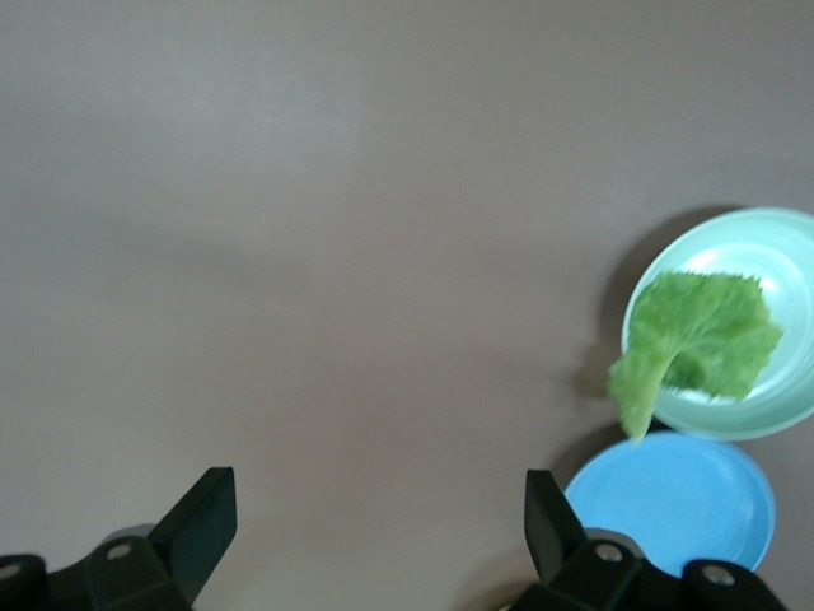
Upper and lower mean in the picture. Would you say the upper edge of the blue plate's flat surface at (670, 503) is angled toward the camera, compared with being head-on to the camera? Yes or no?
yes
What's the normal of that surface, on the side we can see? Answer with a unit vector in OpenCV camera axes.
[-0.06, 0.26, -0.96]
